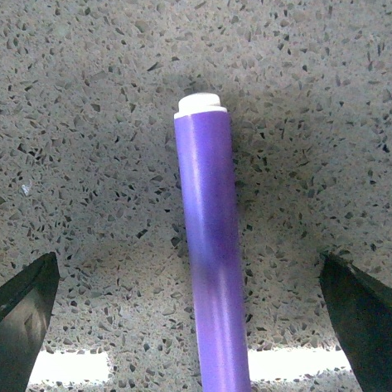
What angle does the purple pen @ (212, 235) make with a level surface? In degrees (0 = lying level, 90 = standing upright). 1°
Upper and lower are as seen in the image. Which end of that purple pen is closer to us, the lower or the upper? the upper end
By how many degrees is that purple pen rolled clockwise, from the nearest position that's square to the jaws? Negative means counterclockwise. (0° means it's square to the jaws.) -8
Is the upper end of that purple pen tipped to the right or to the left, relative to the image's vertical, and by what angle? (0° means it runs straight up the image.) 5° to the left
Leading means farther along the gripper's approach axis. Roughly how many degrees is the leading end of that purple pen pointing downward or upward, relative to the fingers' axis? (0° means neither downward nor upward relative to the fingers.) 65° upward
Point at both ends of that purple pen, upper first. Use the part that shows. (199, 93) and (226, 391)
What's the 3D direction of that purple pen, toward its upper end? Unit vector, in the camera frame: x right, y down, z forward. [-0.09, -0.99, -0.10]
